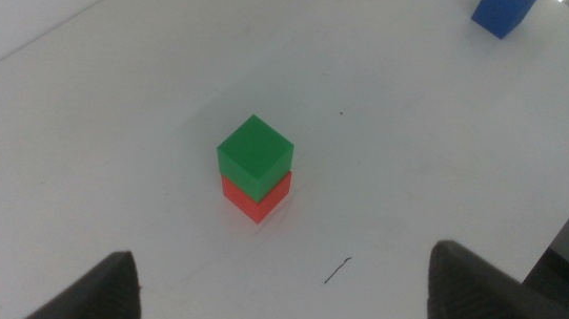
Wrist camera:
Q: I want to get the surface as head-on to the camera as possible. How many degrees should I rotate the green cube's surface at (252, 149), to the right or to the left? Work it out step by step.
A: Normal (right, down, forward): [0.06, -0.42, -0.90]
Result: 0°
